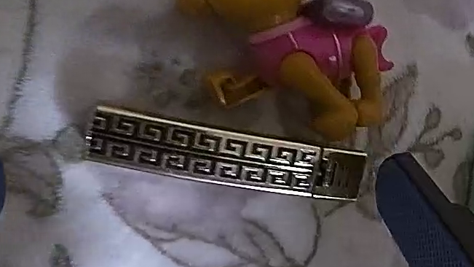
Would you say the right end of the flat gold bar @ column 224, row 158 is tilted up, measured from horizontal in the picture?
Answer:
No
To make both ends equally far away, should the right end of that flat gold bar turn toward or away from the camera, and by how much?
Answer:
Turn it toward the camera by 13°
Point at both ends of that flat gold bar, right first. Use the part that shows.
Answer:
column 364, row 179 and column 84, row 128
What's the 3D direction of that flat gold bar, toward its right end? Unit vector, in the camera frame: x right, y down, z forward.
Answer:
x=0.96, y=0.19, z=0.22
